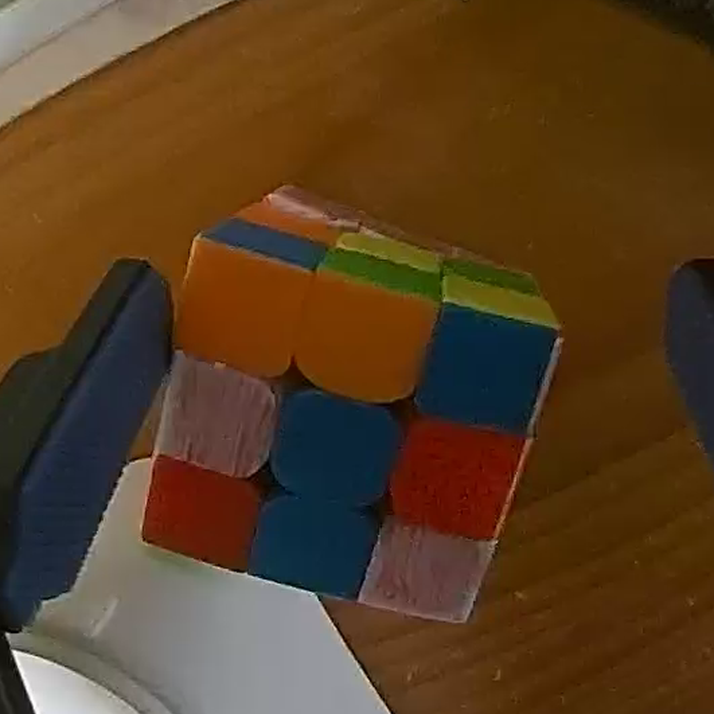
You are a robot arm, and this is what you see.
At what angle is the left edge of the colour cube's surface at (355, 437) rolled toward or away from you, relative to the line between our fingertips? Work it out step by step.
Normal (right, down, forward): x=-0.09, y=0.31, z=-0.95
Line between the fingertips: x=1.00, y=0.01, z=-0.05
Result: 2° away from me
